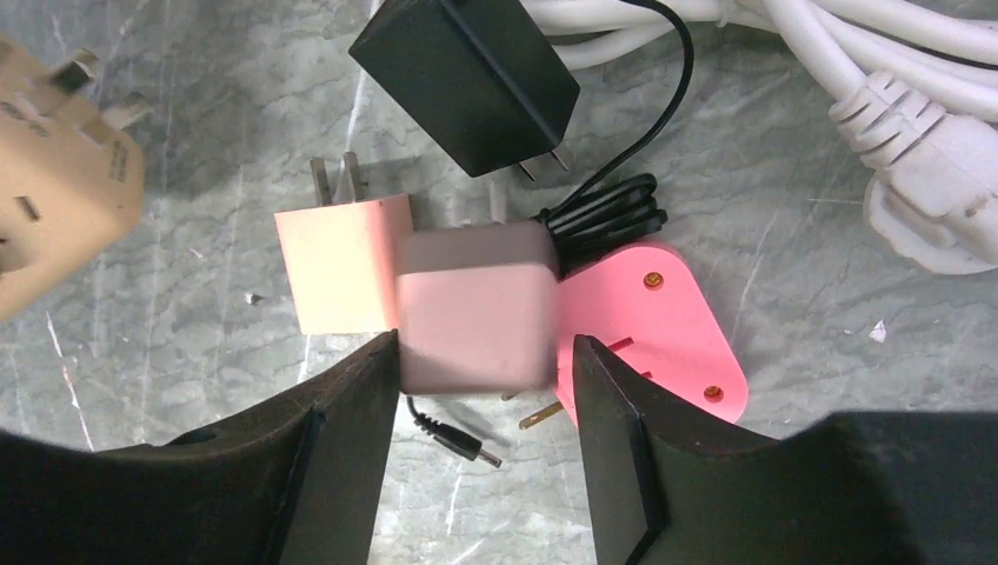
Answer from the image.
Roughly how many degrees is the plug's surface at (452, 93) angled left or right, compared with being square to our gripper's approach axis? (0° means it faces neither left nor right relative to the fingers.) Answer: Left by 17 deg
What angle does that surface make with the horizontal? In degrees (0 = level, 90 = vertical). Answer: 39 deg
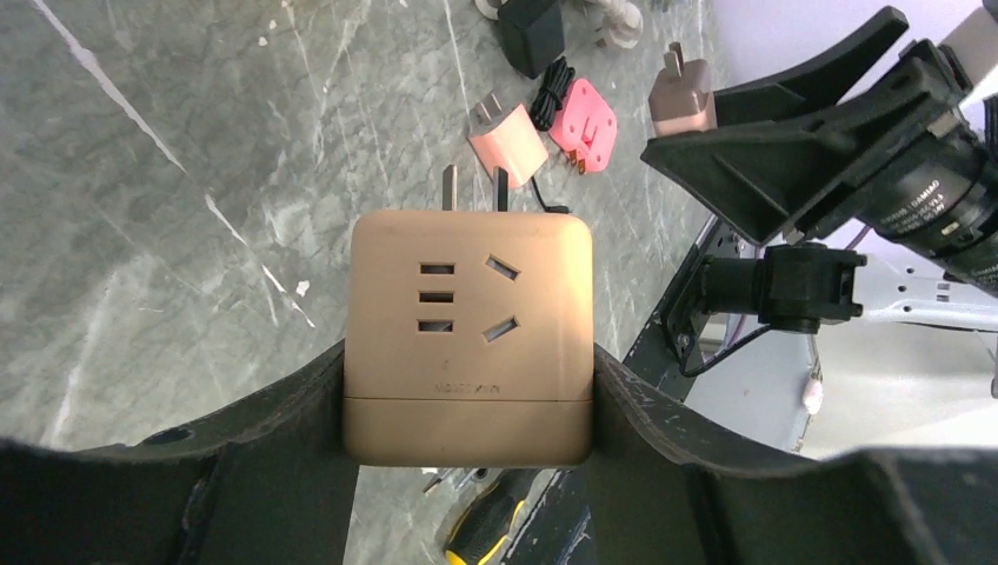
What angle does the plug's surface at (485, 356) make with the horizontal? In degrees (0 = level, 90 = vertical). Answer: 44 deg
